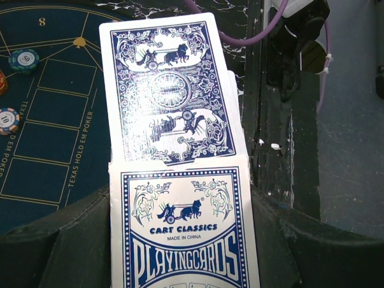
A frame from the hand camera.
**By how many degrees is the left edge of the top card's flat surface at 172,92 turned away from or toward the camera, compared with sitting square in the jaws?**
2 degrees toward

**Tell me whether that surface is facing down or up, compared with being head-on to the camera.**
up

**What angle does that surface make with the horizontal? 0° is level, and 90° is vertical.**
6 degrees

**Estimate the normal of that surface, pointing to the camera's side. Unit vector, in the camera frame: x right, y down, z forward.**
(0.07, -0.28, -0.96)

